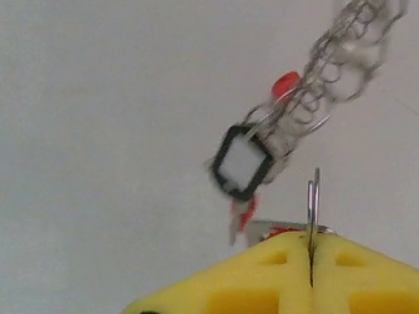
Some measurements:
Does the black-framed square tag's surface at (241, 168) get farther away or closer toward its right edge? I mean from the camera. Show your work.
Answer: Normal (right, down, forward): x=-0.64, y=0.45, z=-0.62
Result: Closer.
